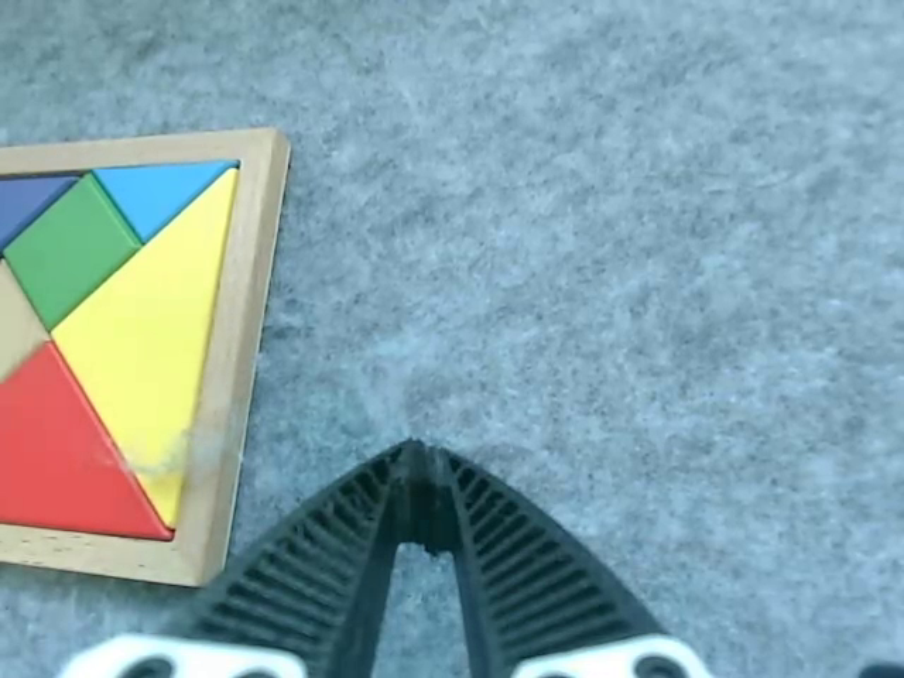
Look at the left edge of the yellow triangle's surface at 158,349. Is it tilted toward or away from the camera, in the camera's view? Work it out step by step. Normal (right, down, forward): x=-0.23, y=-0.27, z=-0.94
Result: Away from the camera.
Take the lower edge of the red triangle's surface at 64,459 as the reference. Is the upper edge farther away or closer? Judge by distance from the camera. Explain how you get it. Normal (right, down, forward): x=-0.24, y=-0.25, z=-0.94
Result: Farther away.
